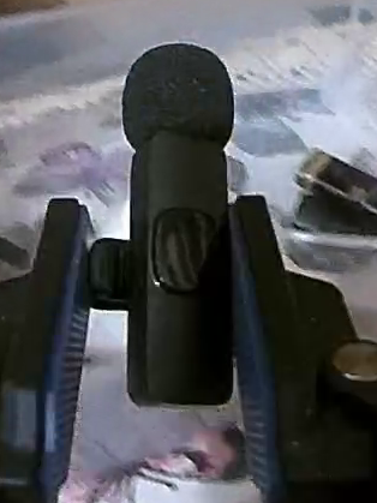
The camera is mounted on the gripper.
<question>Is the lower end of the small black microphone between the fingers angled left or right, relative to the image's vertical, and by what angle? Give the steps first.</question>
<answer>Ends: lower <177, 405>; upper <181, 43>
Result: 1 degree left</answer>
